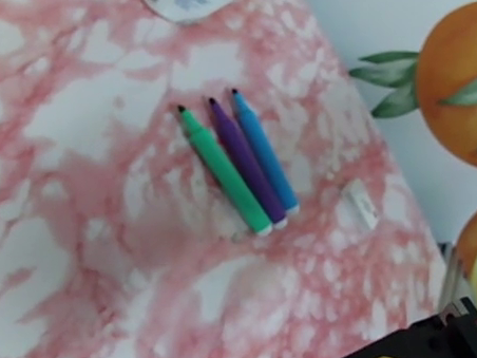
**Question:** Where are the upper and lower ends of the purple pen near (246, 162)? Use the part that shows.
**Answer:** (208, 99) and (284, 226)

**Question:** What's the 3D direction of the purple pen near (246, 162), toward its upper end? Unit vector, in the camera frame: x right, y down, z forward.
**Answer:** x=-0.52, y=-0.86, z=-0.01

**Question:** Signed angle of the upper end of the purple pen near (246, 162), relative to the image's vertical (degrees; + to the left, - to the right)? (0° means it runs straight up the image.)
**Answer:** 31

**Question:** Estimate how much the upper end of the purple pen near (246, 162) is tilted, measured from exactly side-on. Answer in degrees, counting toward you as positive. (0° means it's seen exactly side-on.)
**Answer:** -1

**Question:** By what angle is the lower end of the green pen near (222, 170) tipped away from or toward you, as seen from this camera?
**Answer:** 7° away

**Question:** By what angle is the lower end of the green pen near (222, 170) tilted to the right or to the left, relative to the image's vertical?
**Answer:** 35° right

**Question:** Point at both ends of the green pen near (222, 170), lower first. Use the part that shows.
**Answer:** (267, 234) and (178, 106)

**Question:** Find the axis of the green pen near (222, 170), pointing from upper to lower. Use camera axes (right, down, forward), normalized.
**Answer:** x=0.56, y=0.81, z=0.15

